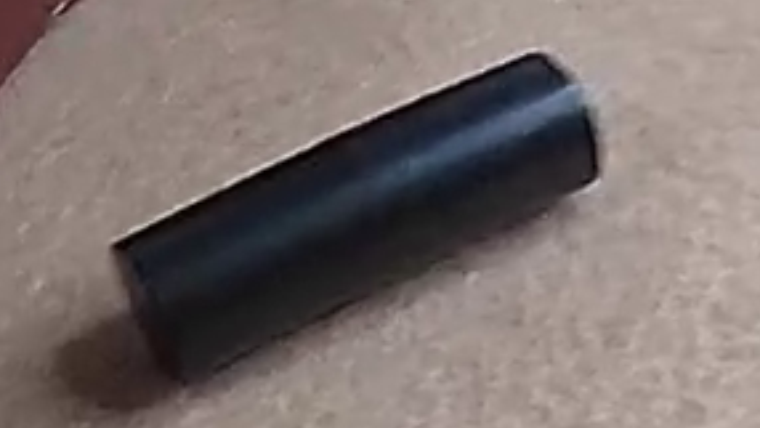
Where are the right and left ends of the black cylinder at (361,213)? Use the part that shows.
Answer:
(589,107) and (136,327)
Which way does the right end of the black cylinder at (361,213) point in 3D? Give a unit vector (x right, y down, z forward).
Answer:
(0.86, -0.43, 0.27)
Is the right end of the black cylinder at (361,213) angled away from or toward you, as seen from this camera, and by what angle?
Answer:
Away by 15 degrees
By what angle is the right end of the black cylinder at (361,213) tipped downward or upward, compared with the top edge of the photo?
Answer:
Up by 26 degrees
